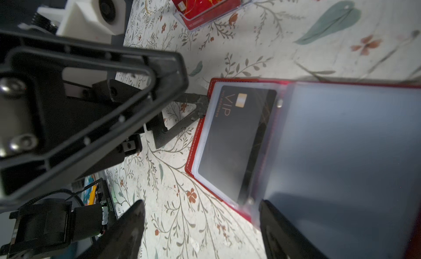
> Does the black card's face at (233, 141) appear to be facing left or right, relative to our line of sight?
Left
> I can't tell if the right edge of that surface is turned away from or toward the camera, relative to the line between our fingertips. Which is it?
Toward
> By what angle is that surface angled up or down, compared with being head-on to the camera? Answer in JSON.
{"direction": "up", "degrees": 5}
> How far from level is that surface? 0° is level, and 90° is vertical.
1°
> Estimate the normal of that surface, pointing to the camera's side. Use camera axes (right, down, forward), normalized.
x=-0.67, y=-0.14, z=-0.73
